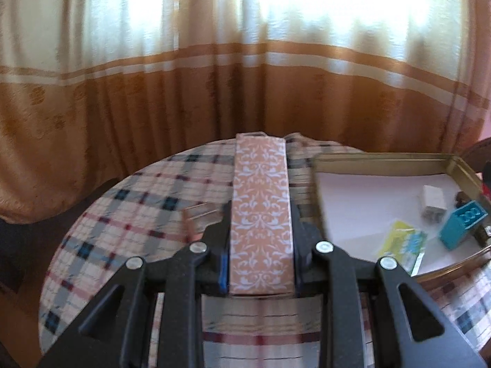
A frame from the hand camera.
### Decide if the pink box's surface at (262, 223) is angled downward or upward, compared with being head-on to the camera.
Up.

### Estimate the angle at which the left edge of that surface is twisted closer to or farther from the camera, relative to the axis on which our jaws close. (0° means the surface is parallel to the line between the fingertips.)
Closer by 3°.

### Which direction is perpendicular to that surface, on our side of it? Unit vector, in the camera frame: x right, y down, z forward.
(0.00, -0.45, -0.89)

